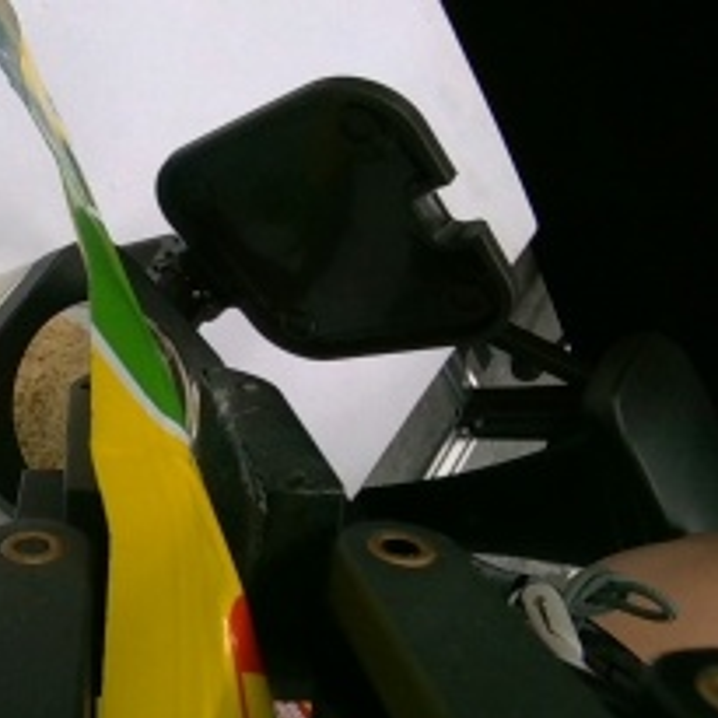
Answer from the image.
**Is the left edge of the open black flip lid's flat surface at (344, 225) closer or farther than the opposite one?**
Farther

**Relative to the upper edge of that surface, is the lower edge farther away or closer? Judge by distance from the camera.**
Farther away

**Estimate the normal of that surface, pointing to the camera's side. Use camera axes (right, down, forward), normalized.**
[-0.35, 0.71, -0.61]

